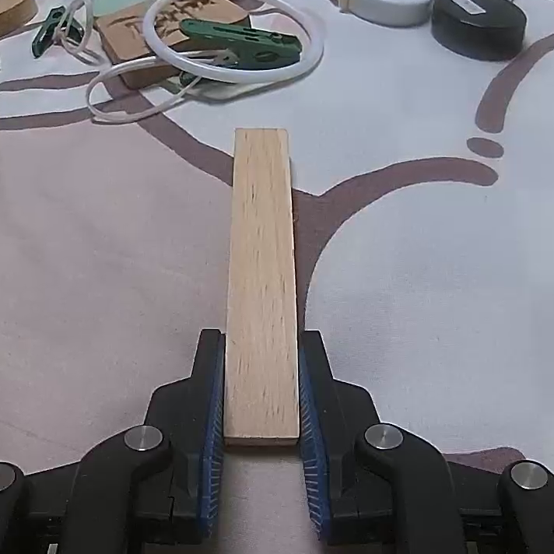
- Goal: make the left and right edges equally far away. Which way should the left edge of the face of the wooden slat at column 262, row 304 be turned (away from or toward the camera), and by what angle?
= Turn it toward the camera by 1°.
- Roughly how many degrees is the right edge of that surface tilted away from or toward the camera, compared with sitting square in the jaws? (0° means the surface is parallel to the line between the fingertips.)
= Toward by 2°.
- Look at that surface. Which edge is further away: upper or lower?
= Upper.
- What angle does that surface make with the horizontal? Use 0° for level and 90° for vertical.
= 4°.
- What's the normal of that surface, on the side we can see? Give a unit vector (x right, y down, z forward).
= x=0.01, y=-0.54, z=-0.84
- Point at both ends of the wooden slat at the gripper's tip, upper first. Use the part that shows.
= column 264, row 128 and column 259, row 452
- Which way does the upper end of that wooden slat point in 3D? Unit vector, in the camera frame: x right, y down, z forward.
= x=-0.01, y=-0.84, z=0.54
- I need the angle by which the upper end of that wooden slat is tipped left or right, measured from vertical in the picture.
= Right by 1°.
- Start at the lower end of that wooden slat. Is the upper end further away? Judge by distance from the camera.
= Yep.
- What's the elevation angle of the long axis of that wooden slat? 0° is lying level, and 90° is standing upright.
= 2°.
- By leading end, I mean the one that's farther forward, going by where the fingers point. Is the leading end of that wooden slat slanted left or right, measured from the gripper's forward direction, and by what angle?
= Right by 1°.
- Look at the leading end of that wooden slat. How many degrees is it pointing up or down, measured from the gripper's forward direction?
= Up by 36°.
